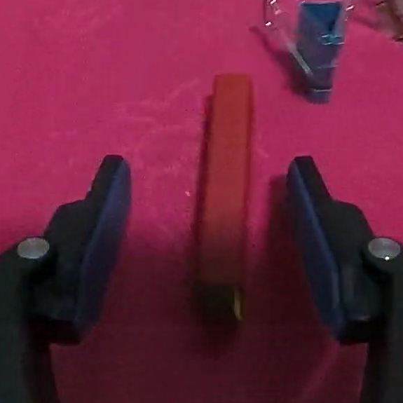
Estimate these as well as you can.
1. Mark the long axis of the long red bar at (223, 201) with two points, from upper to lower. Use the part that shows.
(232, 73) and (212, 327)
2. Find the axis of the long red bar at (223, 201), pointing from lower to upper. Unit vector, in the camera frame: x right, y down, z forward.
(0.09, -0.94, 0.33)
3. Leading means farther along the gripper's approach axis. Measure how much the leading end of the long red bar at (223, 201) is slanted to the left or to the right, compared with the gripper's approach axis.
6 degrees right
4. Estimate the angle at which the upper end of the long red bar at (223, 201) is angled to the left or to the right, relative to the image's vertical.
5 degrees right
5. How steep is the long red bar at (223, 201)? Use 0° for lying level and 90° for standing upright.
1 degree
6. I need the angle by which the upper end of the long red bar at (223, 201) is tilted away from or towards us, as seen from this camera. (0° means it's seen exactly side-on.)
22 degrees away
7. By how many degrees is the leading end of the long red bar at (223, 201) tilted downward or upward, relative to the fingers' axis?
36 degrees up
